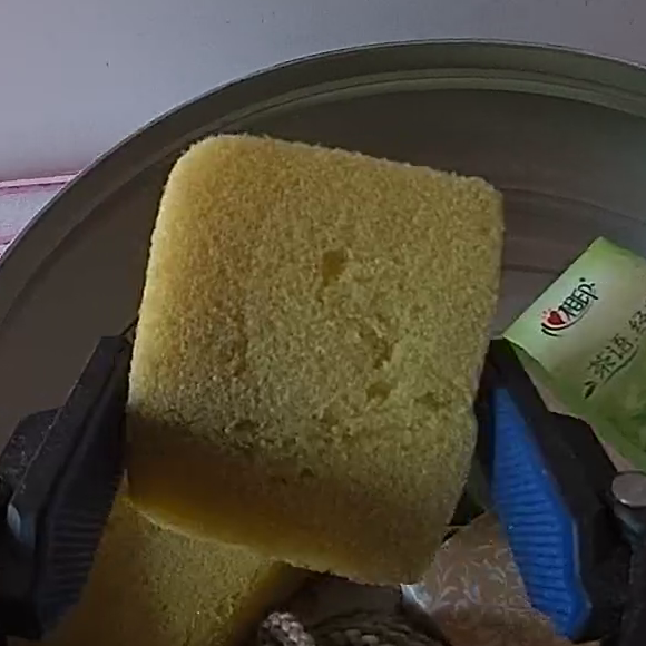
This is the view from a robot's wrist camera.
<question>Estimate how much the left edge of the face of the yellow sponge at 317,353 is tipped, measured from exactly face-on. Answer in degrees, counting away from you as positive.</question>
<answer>-3</answer>
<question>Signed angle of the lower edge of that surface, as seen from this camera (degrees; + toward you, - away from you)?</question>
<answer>-4</answer>
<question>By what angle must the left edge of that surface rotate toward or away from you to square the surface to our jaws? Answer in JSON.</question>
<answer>{"turn": "none", "degrees": 0}</answer>
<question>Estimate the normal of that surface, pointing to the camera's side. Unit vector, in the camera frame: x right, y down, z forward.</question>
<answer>(0.06, 0.03, -1.00)</answer>
